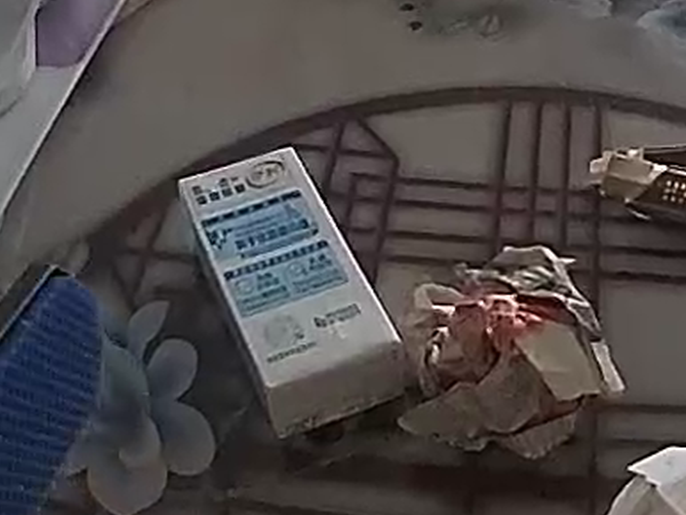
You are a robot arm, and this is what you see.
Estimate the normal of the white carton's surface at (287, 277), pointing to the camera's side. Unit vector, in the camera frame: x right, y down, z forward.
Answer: (-0.08, -0.64, -0.77)
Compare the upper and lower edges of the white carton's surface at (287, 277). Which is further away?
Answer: the upper edge
